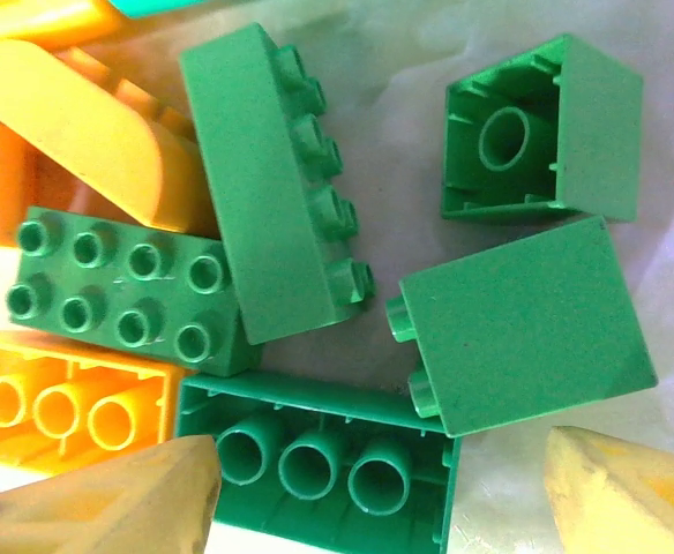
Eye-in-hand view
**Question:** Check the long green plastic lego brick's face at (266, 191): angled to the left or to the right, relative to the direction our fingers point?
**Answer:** left

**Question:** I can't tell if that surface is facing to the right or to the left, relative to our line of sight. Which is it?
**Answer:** left

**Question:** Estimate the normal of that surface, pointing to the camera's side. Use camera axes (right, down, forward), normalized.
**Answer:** [-0.24, -0.01, -0.97]

